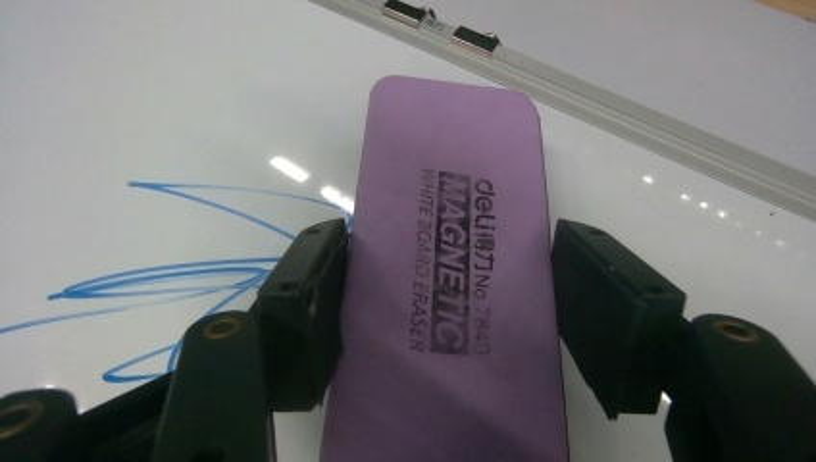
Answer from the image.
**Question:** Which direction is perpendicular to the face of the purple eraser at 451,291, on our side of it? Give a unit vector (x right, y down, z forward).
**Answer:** x=0.03, y=-0.38, z=-0.92

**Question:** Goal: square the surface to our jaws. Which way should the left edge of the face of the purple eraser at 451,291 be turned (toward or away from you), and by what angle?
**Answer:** turn it away from me by 1 degree

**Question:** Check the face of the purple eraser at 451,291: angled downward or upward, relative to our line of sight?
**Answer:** upward

